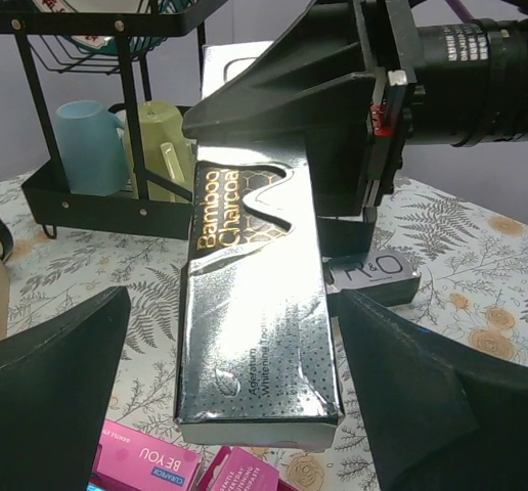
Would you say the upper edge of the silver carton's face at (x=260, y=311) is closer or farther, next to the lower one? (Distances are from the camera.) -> Farther
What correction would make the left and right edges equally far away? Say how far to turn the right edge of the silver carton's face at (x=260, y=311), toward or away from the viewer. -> Turn it 5° away from the viewer
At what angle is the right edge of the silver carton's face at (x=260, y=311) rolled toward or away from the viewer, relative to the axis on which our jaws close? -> 7° toward
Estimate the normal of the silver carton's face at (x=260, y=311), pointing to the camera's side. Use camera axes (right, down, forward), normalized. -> (-0.07, -0.56, -0.83)
